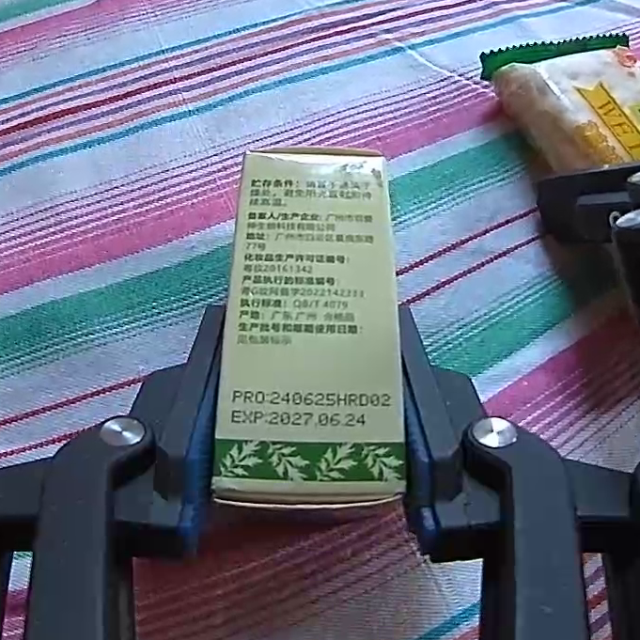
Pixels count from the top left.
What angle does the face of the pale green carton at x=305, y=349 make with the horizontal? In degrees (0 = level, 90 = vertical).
3 degrees

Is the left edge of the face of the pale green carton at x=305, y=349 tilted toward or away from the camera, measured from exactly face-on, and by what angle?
1 degree toward the camera

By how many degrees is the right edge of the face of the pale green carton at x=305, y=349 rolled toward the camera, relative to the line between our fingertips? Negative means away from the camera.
0

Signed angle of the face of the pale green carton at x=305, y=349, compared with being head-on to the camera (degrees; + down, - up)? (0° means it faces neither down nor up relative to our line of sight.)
-23

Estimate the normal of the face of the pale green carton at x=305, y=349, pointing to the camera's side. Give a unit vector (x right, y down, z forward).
x=0.03, y=-0.43, z=-0.90

